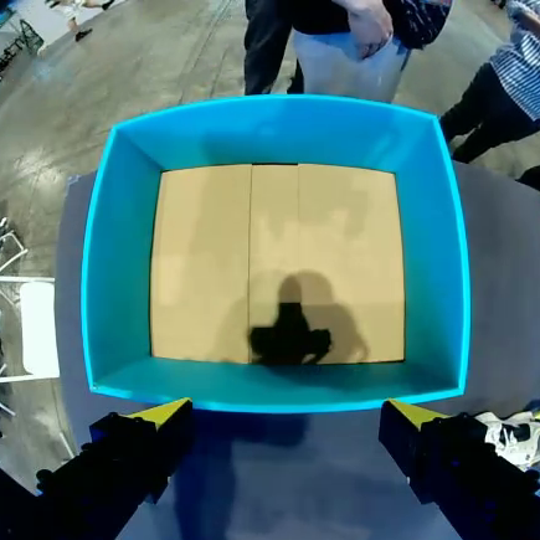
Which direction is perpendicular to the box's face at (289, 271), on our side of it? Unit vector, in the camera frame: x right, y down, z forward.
(-0.06, -0.13, -0.99)
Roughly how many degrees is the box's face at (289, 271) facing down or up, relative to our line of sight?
up by 7 degrees
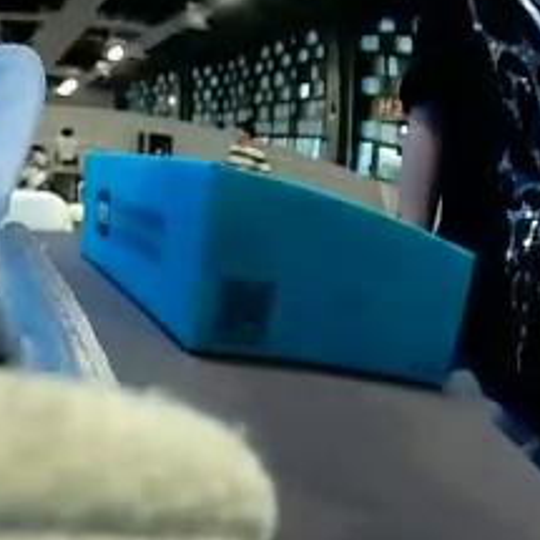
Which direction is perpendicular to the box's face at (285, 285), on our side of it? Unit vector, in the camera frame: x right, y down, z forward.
(0.50, 0.25, -0.83)
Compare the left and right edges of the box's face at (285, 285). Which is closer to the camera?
the left edge
